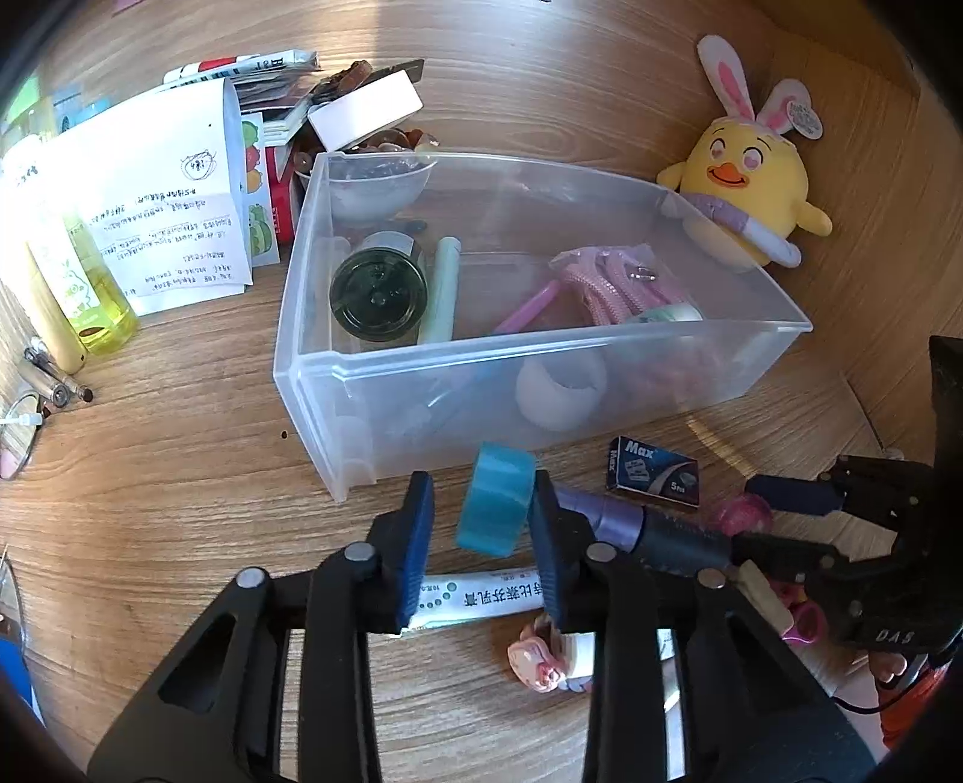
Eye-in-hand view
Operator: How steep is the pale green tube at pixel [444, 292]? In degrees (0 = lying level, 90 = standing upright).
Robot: 1 degree
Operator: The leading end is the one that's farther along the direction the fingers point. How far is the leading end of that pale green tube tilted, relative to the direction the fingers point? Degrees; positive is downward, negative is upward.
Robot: -36
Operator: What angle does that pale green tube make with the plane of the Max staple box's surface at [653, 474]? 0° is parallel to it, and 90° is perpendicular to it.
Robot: 1 degree
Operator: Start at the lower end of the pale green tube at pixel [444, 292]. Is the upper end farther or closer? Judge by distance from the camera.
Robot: Farther
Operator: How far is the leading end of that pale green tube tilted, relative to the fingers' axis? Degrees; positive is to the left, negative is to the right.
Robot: -1
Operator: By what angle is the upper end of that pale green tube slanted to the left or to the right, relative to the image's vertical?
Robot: 9 degrees to the right
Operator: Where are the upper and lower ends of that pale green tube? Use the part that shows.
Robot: [453, 237] and [436, 347]
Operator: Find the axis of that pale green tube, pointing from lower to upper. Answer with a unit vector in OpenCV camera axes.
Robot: x=0.02, y=-0.79, z=0.62
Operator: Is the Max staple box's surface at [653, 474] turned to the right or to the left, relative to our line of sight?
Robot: To the right
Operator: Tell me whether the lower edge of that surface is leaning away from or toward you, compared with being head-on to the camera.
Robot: Toward me
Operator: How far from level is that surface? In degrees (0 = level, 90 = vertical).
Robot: 1 degree
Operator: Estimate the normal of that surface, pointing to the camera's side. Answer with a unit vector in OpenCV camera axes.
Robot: x=0.15, y=-0.60, z=-0.79
